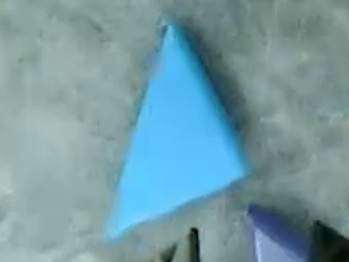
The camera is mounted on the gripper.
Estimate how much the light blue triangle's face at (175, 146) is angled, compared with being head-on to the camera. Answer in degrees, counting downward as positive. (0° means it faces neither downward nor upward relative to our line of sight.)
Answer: 17
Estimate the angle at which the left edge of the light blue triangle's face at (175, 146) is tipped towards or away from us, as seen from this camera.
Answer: Away by 12°.
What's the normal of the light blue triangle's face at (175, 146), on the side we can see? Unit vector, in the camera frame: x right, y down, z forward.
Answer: x=-0.21, y=0.26, z=-0.94
